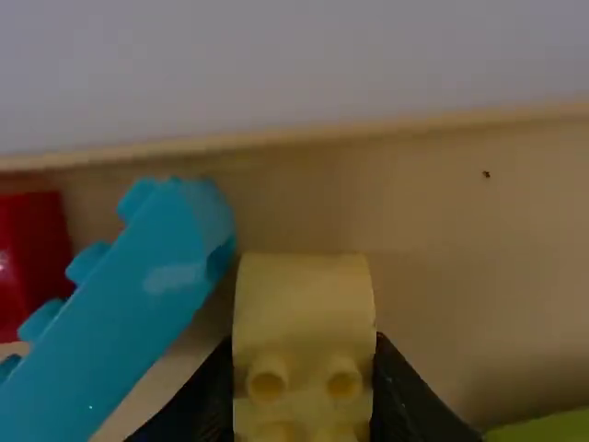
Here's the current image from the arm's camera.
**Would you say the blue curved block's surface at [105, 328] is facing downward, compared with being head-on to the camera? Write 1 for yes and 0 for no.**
1

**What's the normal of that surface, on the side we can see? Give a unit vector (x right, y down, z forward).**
(0.04, 0.12, -0.99)

